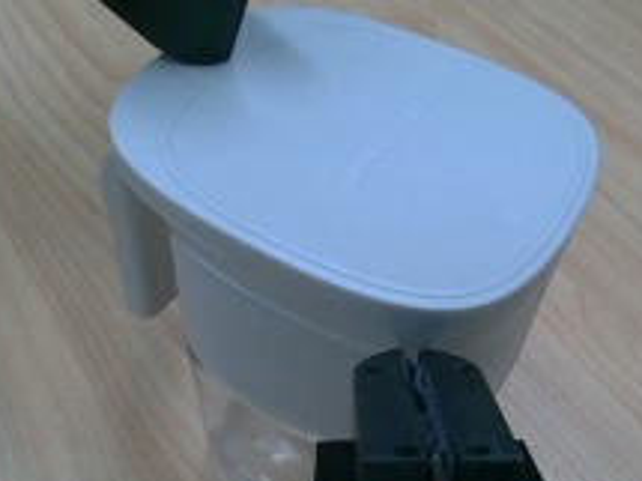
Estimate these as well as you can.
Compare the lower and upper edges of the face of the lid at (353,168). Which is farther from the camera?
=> Upper
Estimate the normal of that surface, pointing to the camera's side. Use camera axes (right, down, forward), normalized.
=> [0.07, -0.66, -0.75]
